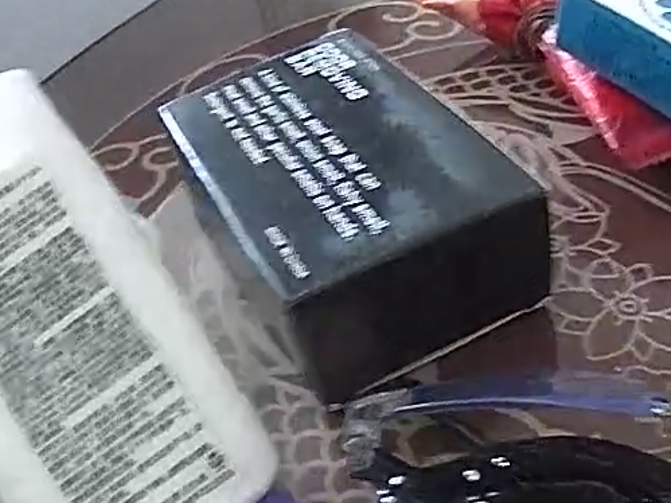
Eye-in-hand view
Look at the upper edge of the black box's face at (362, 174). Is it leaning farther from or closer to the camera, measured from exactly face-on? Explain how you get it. Normal (right, down, forward): x=-0.23, y=-0.73, z=-0.64
Result: Farther from the camera
